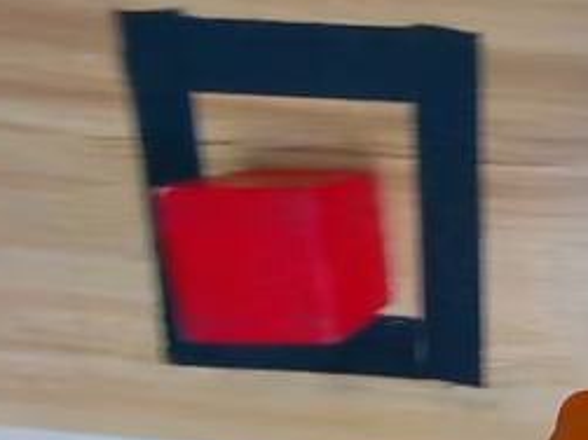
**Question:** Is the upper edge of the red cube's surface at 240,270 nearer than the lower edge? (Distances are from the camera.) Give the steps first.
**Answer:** Normal (right, down, forward): (-0.44, 0.20, -0.88)
Result: yes

